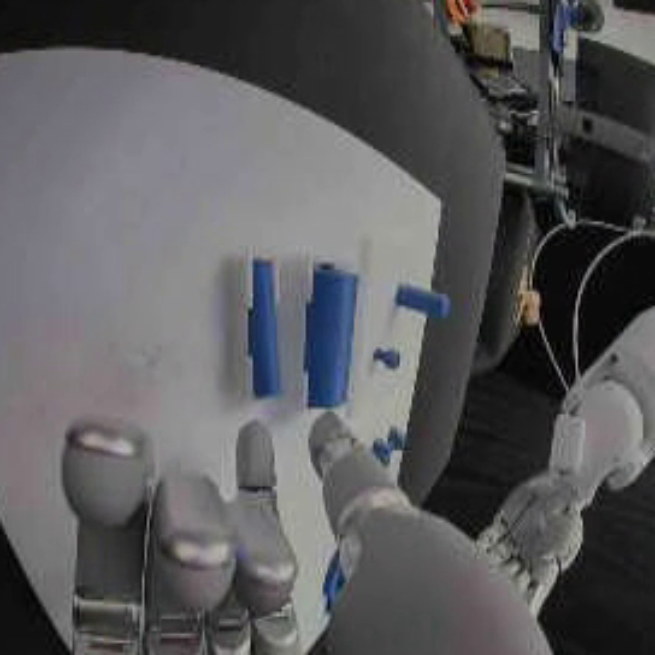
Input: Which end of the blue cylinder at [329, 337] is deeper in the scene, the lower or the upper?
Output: the lower end
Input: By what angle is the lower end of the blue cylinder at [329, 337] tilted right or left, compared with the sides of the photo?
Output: left by 5°
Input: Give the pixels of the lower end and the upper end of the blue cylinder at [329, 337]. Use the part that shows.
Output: [322, 408] and [335, 266]
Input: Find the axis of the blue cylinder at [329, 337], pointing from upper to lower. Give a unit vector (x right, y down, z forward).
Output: x=-0.11, y=0.98, z=0.18
